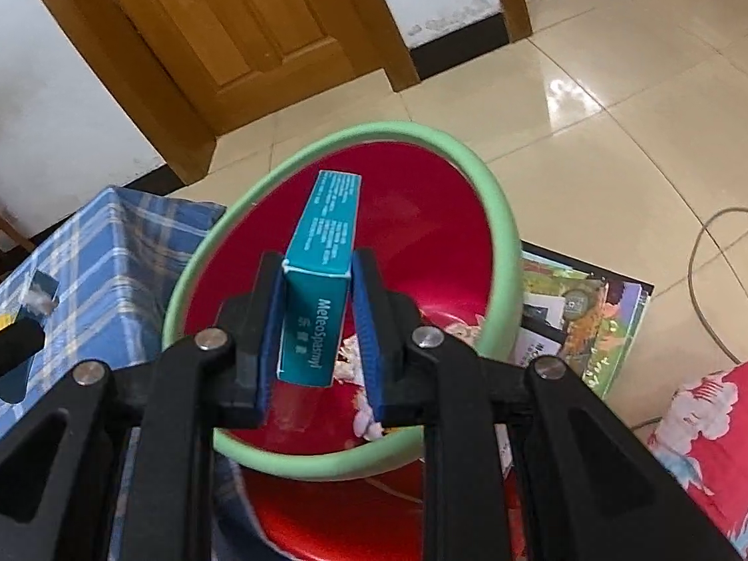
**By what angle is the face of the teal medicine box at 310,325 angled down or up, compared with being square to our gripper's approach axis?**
3 degrees up.

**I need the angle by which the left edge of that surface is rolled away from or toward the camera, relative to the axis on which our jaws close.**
3 degrees away.

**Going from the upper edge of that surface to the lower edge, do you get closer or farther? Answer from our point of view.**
Farther.

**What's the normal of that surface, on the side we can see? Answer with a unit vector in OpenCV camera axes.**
x=0.09, y=0.49, z=-0.87

